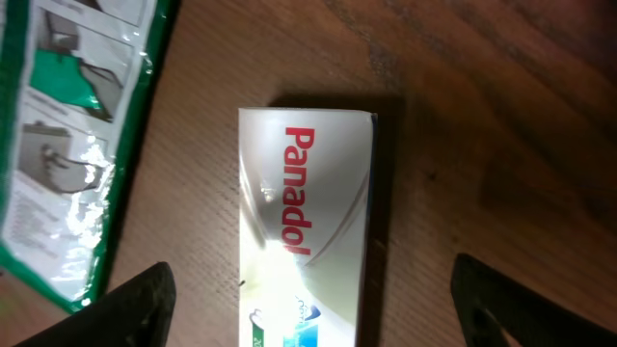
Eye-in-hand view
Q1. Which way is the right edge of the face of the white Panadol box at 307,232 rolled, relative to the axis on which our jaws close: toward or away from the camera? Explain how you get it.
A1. Normal (right, down, forward): x=-0.22, y=0.17, z=-0.96
Line between the fingertips: x=1.00, y=0.01, z=0.00
Result: toward

